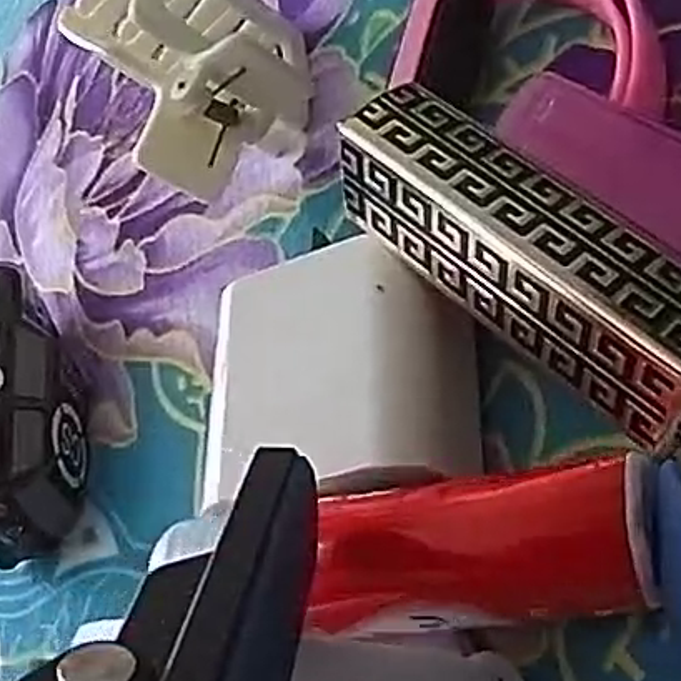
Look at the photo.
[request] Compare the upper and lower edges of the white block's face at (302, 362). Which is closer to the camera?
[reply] lower
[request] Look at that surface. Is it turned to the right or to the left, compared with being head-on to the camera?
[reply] left
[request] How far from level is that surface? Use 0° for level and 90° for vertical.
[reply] 8°
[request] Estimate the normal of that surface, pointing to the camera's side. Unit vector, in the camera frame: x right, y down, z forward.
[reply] (-0.54, -0.46, -0.70)
